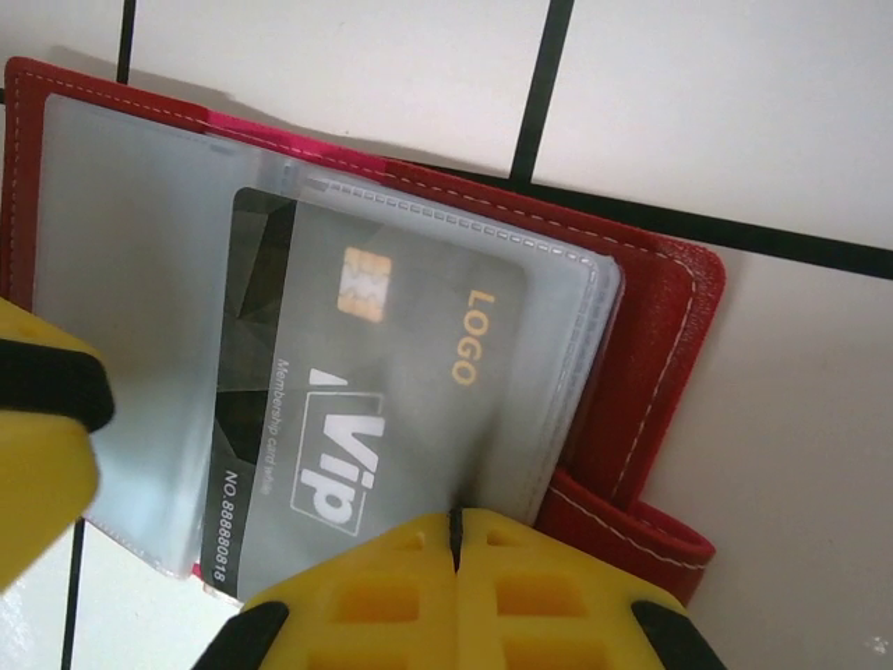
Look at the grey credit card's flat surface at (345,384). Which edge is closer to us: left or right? Right
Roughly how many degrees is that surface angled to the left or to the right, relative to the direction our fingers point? Left by 25°
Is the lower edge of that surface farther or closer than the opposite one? Farther
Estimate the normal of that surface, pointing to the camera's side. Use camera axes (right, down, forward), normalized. (-0.41, 0.13, -0.90)
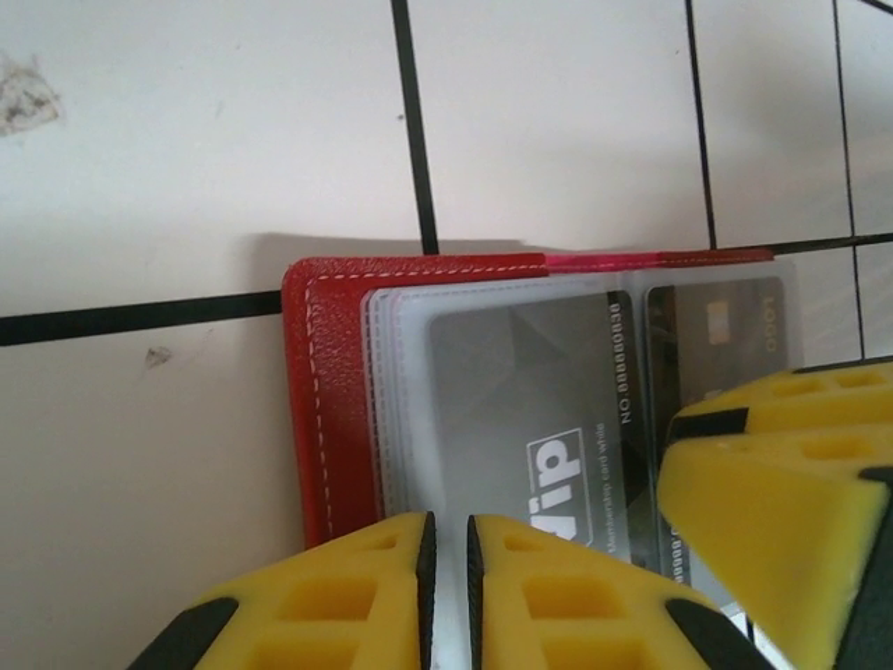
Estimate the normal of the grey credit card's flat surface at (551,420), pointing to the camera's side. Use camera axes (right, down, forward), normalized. (0.53, 0.02, -0.85)
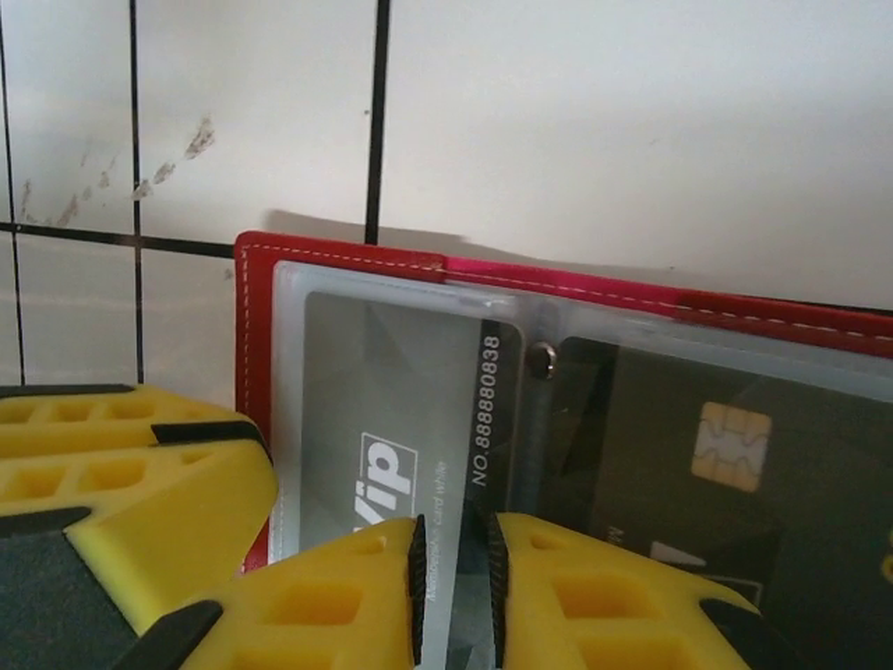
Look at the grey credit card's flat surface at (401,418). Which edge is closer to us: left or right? Right
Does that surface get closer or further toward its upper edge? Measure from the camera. Closer
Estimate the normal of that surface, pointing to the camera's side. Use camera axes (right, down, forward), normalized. (-0.57, 0.09, -0.81)
